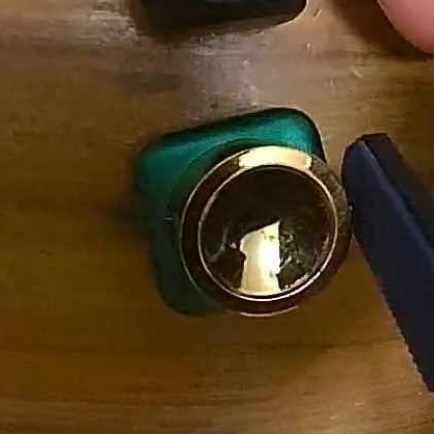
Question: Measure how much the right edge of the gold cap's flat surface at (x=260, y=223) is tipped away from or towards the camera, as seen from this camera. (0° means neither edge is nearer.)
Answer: away from the camera by 9°

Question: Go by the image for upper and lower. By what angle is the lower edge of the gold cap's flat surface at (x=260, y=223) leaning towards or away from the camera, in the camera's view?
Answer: away from the camera by 8°

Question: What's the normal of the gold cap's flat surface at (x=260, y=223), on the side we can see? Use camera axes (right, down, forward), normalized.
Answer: x=0.08, y=0.13, z=-0.99

